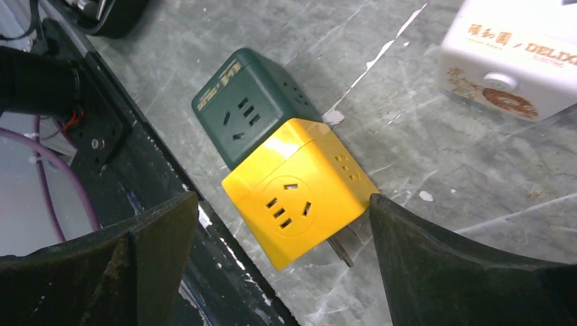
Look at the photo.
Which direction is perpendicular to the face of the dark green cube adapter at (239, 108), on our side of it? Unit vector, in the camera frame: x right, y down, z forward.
x=-0.43, y=0.00, z=-0.90
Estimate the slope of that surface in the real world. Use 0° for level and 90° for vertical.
1°.
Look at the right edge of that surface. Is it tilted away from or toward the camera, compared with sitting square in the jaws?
Toward the camera.
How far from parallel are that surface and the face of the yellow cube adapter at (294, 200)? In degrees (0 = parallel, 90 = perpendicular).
4°.
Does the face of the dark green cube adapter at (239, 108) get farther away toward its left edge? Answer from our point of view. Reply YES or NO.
YES
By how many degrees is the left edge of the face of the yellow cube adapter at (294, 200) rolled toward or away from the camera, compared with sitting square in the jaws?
23° away from the camera.
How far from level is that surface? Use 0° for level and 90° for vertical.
3°.
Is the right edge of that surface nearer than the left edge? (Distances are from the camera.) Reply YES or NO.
YES
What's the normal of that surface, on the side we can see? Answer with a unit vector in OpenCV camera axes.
x=-0.41, y=0.06, z=-0.91
